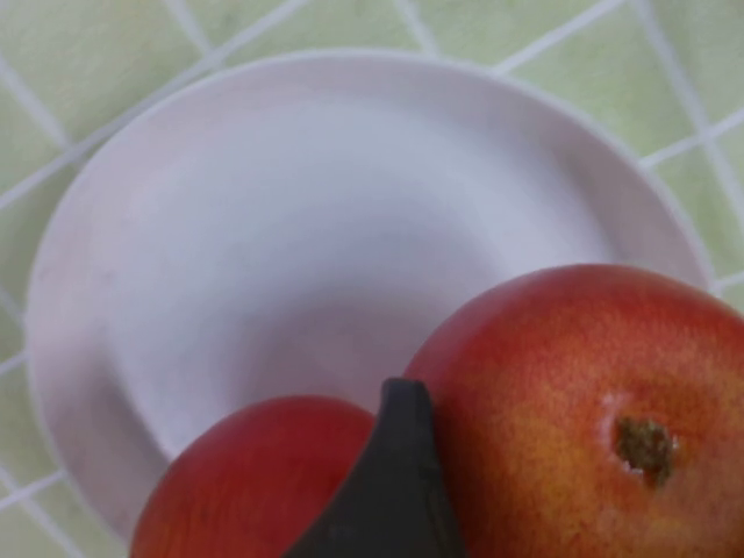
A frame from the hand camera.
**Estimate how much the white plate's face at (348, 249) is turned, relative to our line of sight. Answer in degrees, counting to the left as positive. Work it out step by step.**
Normal (right, down, forward): (-0.06, 0.37, -0.93)
Result: 6

